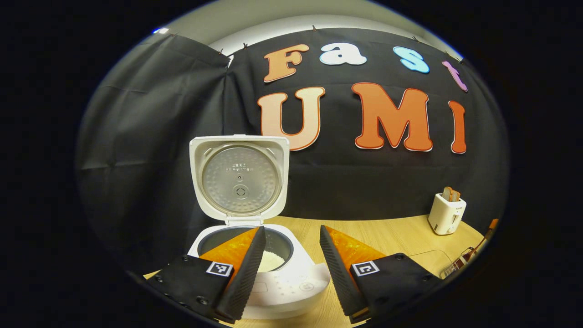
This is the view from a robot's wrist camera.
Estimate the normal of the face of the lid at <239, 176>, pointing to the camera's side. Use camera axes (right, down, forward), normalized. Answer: [0.29, 0.24, -0.93]
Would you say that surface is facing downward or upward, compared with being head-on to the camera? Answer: down
